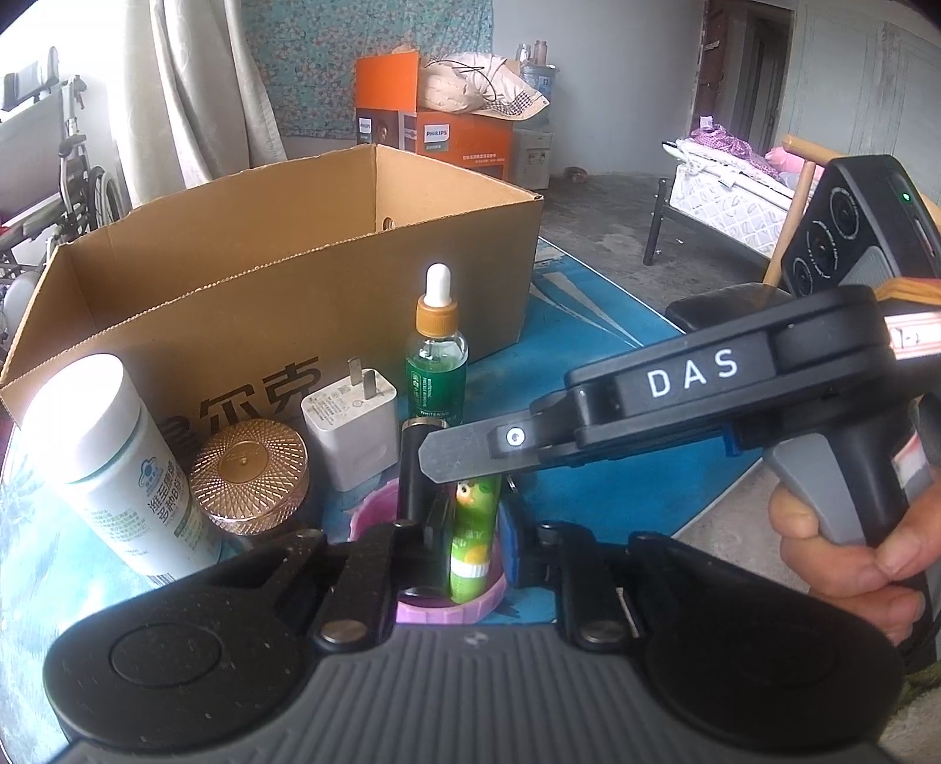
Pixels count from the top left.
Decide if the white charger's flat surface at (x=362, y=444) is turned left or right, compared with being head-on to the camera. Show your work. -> Normal (right, down, forward): x=0.65, y=0.51, z=-0.57
Result: right
